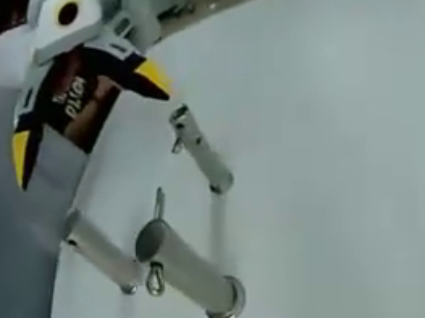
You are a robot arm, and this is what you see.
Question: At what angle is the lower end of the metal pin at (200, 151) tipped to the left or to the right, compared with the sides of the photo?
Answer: To the right by 35°.

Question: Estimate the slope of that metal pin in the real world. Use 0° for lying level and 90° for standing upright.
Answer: 88°.

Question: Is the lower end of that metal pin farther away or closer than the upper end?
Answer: Farther away.

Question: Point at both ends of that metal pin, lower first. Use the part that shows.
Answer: (229, 189) and (174, 111)

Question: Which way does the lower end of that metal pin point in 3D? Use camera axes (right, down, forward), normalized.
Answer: [0.51, 0.64, 0.57]

